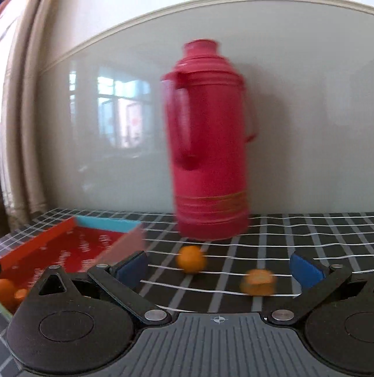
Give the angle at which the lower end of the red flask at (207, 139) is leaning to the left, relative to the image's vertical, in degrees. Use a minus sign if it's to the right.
-2
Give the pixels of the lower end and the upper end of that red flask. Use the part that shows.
(211, 240) and (204, 38)
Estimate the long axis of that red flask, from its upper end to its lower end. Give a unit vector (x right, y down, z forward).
x=0.07, y=0.96, z=0.26
